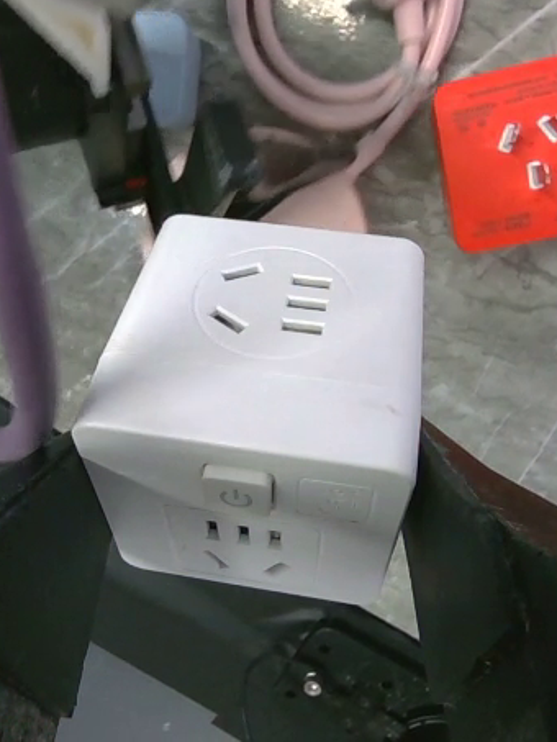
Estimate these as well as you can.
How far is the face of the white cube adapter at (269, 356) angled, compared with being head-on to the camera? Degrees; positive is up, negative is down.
38
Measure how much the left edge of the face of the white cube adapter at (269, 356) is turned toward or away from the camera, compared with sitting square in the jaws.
0 deg
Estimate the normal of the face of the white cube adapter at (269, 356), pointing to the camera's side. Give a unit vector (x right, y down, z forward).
(-0.01, -0.60, -0.80)
